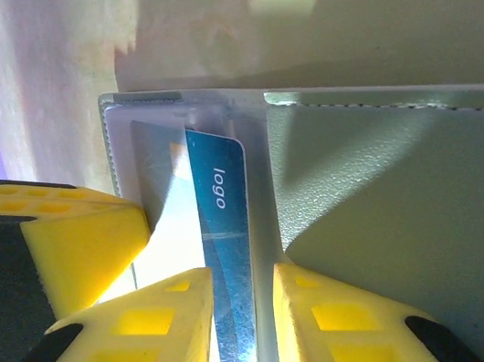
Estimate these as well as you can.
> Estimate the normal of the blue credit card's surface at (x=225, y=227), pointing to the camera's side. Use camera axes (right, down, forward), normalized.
x=-0.58, y=0.33, z=-0.74
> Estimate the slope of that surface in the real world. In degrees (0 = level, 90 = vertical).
12°
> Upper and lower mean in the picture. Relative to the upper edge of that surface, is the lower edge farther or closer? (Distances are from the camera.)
Farther
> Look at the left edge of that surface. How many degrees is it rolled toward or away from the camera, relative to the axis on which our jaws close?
36° away
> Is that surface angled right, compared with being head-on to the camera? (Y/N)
N
